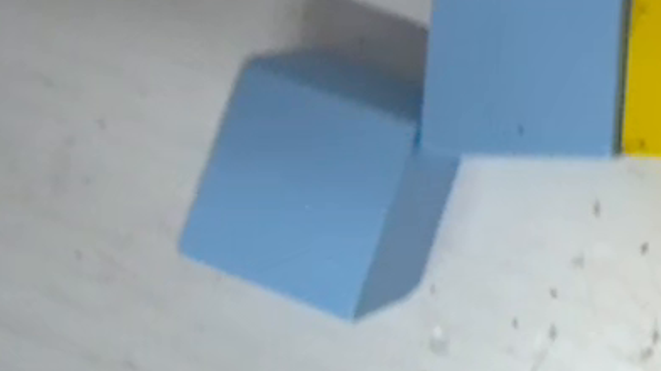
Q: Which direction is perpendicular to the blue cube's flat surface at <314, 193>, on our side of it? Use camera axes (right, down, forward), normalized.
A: [-0.60, 0.13, -0.79]
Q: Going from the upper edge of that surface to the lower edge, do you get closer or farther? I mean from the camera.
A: farther
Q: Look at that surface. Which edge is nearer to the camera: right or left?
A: right
